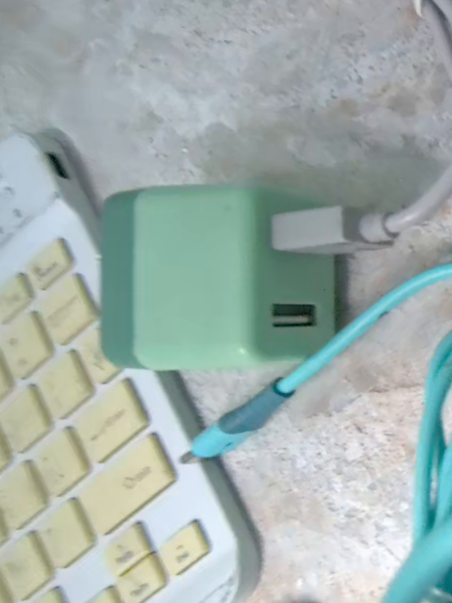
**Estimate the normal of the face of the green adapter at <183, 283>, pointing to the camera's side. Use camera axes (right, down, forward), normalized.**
[-0.77, -0.02, -0.64]

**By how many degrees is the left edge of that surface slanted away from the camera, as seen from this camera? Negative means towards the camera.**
53

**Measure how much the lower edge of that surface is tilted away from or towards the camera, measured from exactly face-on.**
4 degrees towards the camera.

